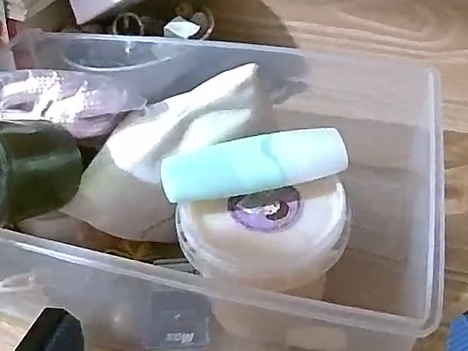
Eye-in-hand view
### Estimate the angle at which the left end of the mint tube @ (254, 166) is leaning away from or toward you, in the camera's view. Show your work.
Ends: left (162, 183); right (346, 149)
Axis, right to left (right, down, forward): (-0.98, 0.18, -0.04)
Result: 5 degrees toward me.

